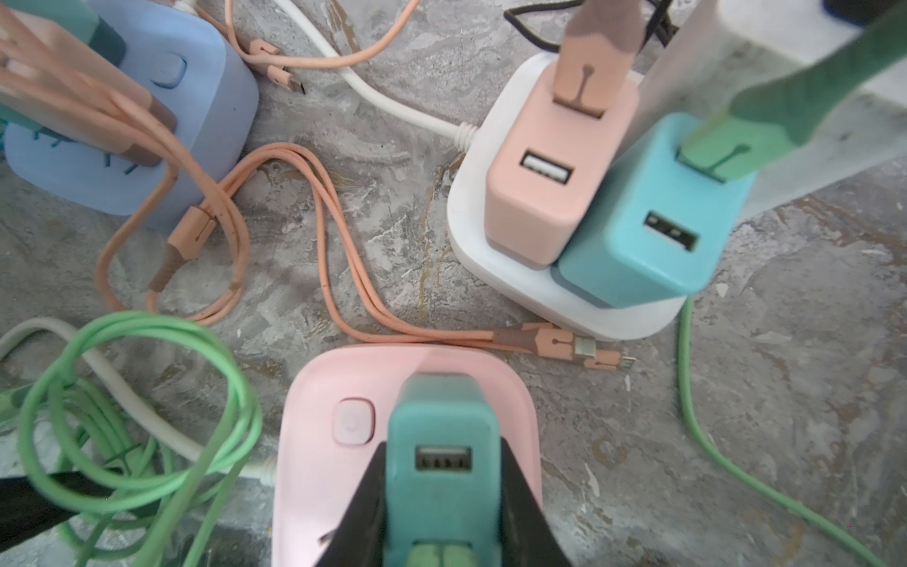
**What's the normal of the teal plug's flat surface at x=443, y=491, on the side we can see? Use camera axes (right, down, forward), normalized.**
(0.05, -0.12, -0.99)

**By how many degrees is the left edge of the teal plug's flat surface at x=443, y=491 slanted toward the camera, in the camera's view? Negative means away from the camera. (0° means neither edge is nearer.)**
1

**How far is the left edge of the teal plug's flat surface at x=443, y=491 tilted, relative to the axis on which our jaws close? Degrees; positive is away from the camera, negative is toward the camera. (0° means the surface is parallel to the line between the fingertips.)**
2

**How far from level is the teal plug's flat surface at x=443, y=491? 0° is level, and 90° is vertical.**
4 degrees

